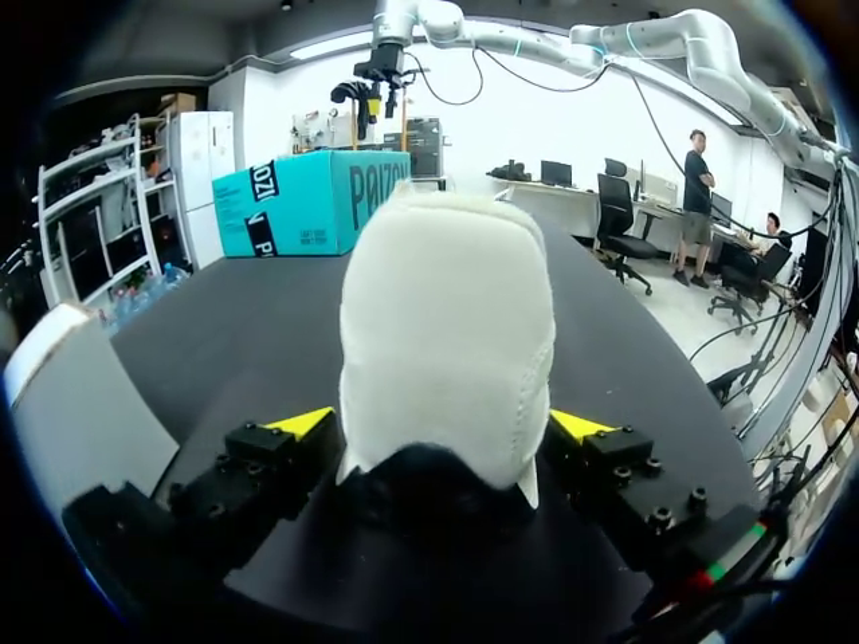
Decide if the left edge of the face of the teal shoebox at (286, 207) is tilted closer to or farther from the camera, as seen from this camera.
Farther from the camera
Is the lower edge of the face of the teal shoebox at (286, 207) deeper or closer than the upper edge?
Deeper
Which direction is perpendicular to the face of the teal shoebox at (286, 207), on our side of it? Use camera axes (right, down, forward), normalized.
(-0.19, 0.53, -0.83)
